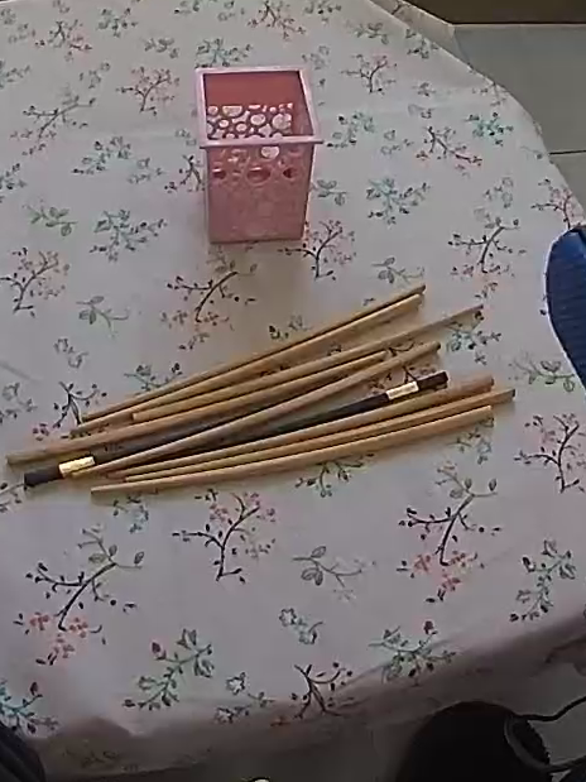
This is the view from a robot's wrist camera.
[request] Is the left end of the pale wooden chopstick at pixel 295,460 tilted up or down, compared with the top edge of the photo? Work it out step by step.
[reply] Ends: left 91,490; right 496,410
Result: Down
